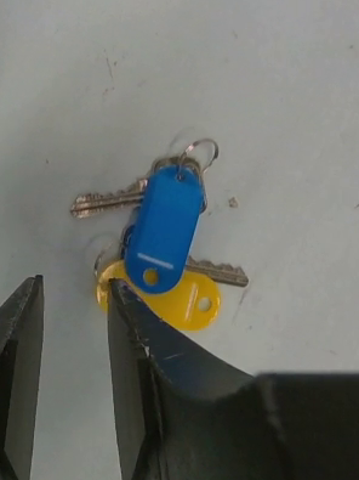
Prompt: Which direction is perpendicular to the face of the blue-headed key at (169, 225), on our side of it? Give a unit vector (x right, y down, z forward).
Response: (0.46, -0.17, -0.87)

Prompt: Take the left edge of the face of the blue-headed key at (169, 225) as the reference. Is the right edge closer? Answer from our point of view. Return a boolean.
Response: false

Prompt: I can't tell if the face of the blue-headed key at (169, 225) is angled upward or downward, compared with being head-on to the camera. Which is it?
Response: upward

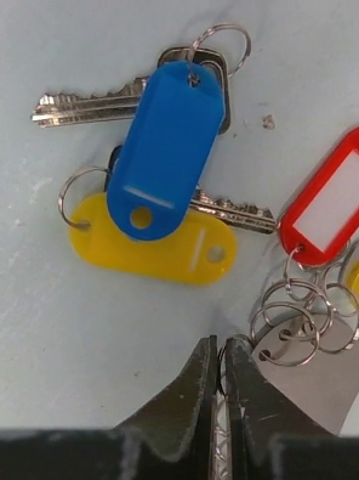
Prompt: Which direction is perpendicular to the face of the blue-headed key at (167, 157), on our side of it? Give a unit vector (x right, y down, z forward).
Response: (0.18, 0.16, -0.97)

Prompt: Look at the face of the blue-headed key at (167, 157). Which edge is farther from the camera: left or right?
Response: the right edge

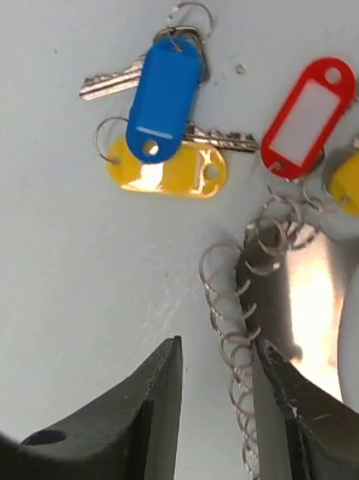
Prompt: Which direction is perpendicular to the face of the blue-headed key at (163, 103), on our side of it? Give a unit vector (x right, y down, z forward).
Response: (-0.09, 0.04, -0.99)

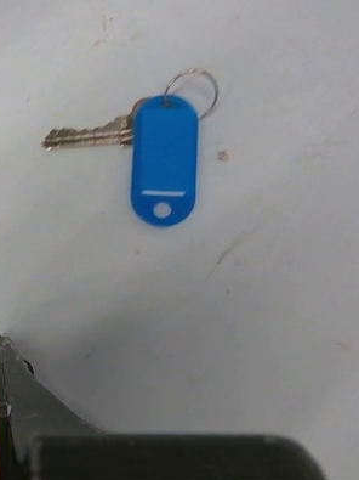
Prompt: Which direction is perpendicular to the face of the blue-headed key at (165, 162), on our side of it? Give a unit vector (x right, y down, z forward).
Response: (0.22, -0.20, -0.96)

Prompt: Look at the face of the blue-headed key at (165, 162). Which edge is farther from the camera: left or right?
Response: the right edge

